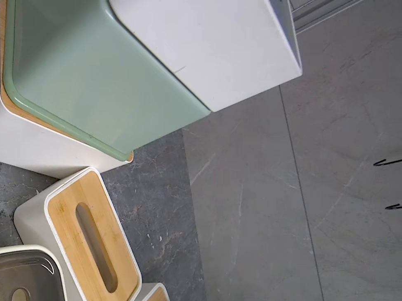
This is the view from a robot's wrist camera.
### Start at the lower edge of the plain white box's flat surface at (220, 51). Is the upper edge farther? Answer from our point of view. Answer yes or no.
no

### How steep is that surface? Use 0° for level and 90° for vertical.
89 degrees

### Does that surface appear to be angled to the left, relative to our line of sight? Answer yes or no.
no

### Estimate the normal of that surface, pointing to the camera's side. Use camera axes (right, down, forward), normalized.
[0.17, 0.90, -0.40]

